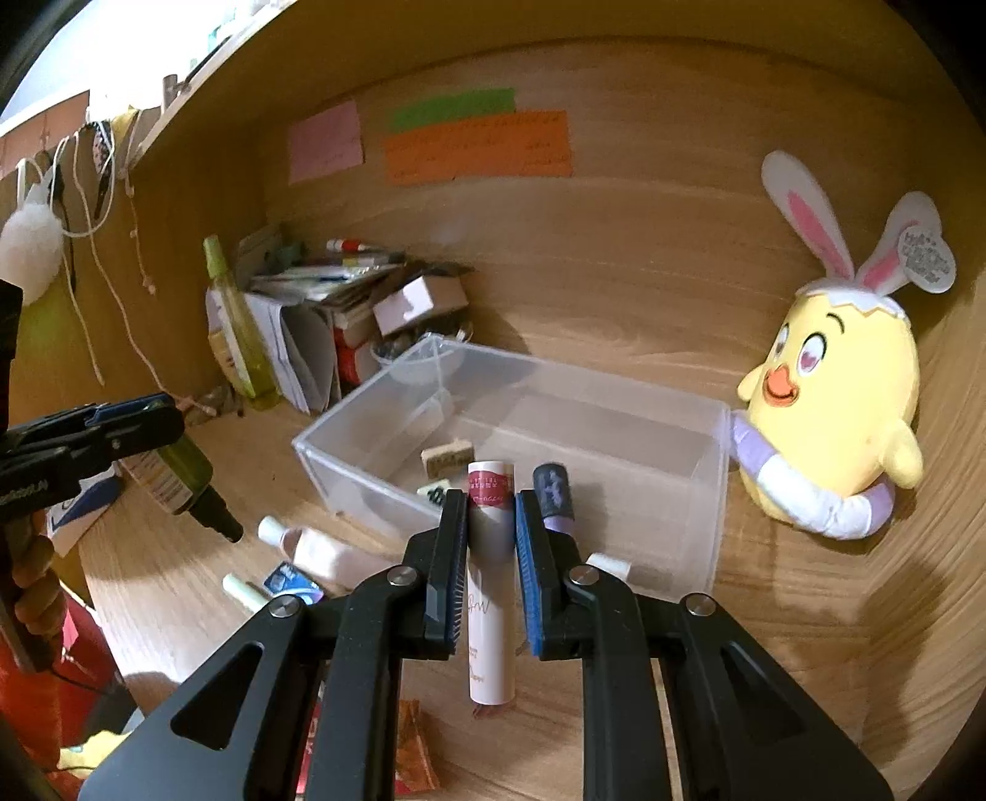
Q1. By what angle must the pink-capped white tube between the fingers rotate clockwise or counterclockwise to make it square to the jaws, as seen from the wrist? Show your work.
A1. Ends: upper column 491, row 461; lower column 491, row 705
Axis, lower to upper (right, down, forward): x=-0.01, y=-0.97, z=0.23
Fingers: x=-0.02, y=-0.23, z=0.97
Result: 0 deg

